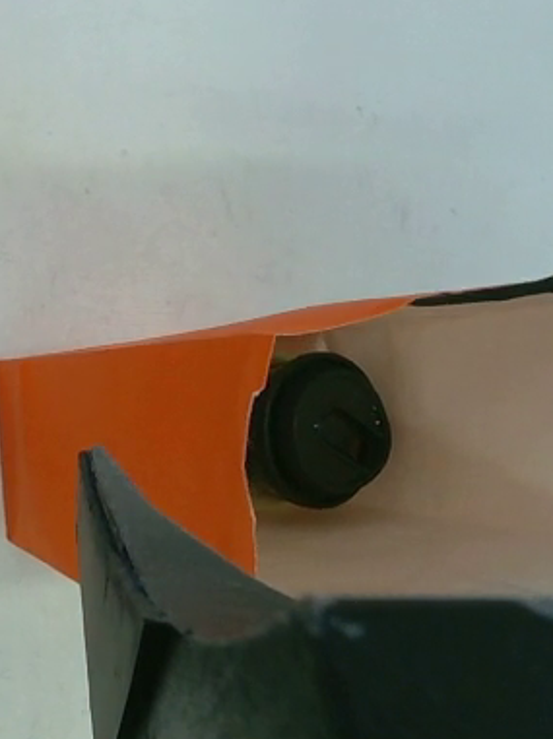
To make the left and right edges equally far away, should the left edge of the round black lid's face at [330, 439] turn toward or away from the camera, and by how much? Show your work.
Normal (right, down, forward): [0.62, -0.04, -0.78]
Result: Turn it 42° away from the camera.
